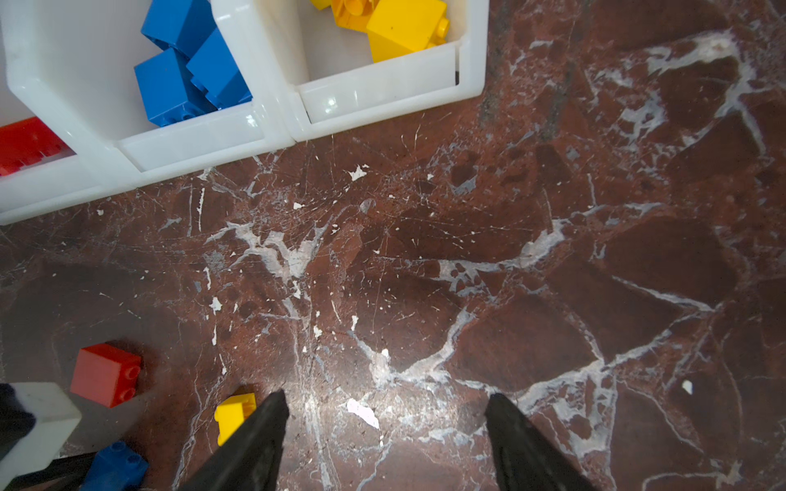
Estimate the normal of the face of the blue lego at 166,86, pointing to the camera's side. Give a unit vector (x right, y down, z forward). x=-0.09, y=-0.06, z=-0.99
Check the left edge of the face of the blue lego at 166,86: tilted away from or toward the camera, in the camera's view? Away.
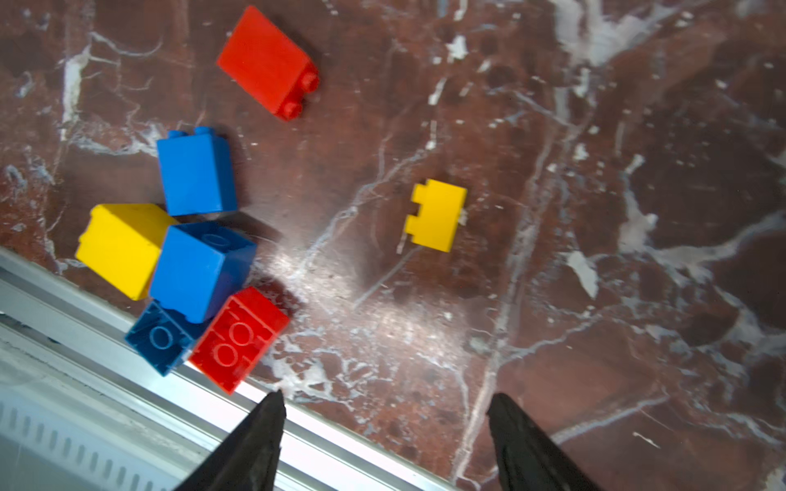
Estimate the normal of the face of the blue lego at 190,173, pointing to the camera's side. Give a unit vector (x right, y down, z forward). x=-0.05, y=0.14, z=-0.99
